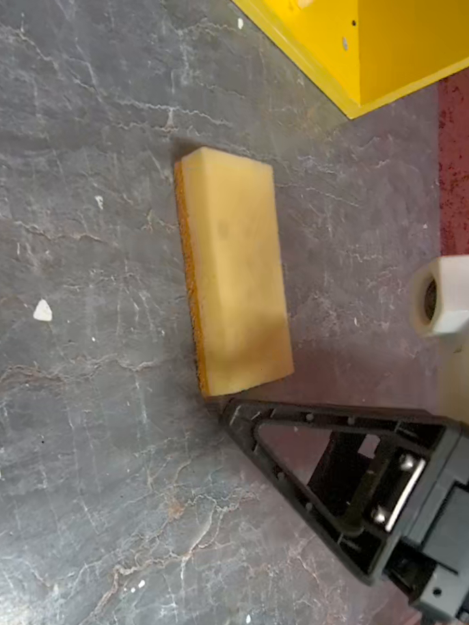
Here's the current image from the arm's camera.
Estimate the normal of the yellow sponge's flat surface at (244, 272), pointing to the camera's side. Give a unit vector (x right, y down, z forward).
(0.81, -0.12, -0.58)
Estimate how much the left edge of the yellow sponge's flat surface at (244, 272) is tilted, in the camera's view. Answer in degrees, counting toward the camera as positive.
56
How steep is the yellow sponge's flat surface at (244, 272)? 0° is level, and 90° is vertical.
3 deg
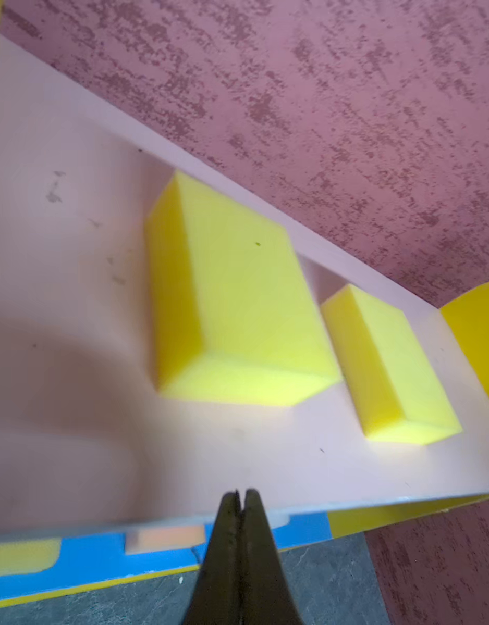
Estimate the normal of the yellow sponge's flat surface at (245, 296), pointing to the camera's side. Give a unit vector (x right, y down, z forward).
(0.62, -0.52, -0.59)
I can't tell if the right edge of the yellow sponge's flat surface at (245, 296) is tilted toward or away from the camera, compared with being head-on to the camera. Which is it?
Away from the camera
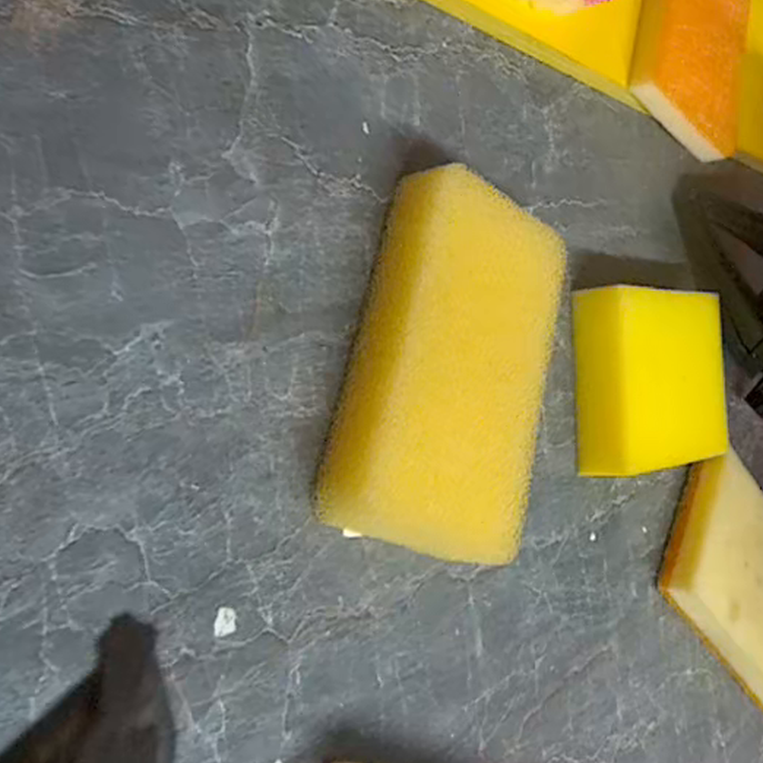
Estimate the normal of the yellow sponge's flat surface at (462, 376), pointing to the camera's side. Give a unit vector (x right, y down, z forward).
(0.65, -0.03, -0.76)
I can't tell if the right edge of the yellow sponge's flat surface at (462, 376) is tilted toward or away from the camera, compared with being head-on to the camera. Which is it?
Away from the camera
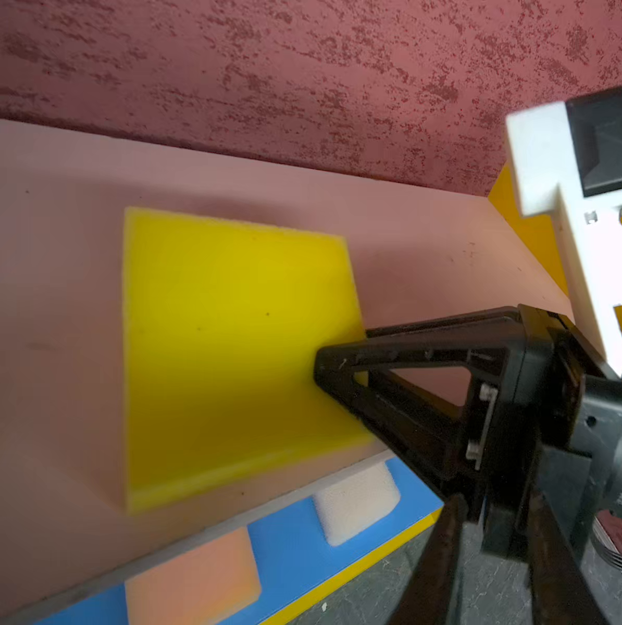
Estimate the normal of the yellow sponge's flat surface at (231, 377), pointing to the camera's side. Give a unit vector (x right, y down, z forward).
(0.35, -0.30, -0.89)
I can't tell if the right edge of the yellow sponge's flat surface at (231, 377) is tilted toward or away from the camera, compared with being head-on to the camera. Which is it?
Away from the camera
